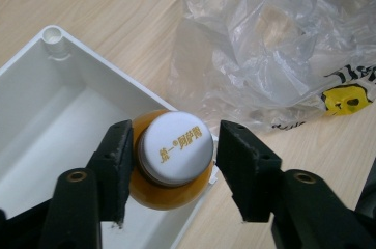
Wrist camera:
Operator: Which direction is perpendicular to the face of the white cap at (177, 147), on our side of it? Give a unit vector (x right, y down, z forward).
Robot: x=0.34, y=-0.21, z=-0.92
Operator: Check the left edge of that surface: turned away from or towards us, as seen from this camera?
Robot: Towards.
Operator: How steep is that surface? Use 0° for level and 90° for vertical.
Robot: 7 degrees.
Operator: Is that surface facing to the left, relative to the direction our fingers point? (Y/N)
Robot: N
